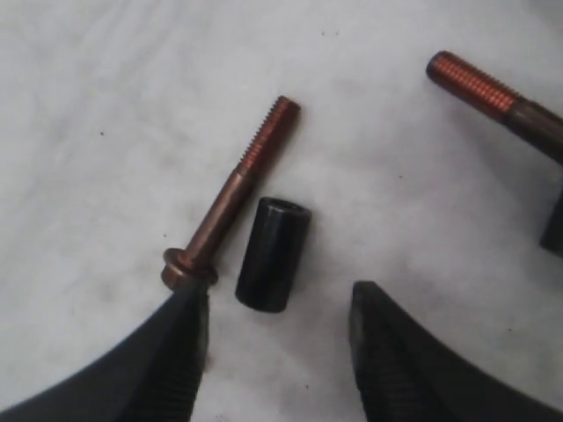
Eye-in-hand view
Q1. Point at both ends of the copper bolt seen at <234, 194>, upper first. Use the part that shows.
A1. <292, 101> and <174, 291>

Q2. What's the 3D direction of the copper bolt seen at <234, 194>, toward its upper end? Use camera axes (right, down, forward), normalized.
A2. x=0.53, y=-0.83, z=-0.15

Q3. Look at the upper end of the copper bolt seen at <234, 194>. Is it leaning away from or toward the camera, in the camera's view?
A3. toward

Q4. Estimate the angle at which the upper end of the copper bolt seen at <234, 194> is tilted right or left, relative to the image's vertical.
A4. 32° right

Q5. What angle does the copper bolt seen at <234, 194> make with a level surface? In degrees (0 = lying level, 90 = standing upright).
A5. 4°

